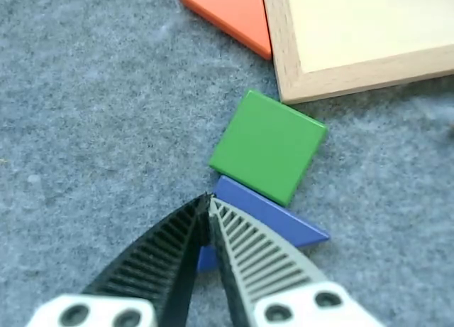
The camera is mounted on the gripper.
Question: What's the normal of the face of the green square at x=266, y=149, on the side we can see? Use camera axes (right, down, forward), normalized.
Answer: [-0.12, -0.06, -0.99]

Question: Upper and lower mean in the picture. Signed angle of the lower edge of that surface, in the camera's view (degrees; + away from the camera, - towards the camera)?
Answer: -6

